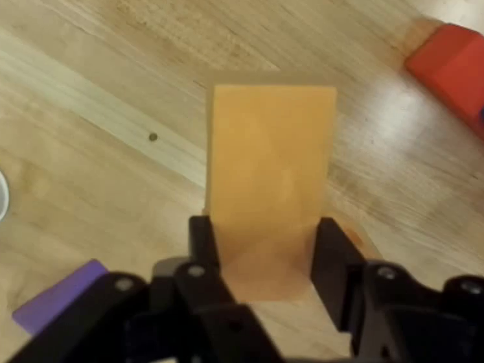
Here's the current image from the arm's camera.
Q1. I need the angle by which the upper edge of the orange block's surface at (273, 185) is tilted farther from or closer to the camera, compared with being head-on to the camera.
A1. closer by 23°

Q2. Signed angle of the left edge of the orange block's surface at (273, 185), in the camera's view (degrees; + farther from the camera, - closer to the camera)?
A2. -8

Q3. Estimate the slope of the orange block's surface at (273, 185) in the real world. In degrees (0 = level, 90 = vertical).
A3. 9°

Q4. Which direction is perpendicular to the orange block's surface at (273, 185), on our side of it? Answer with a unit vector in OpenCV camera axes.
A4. x=0.07, y=0.38, z=-0.92

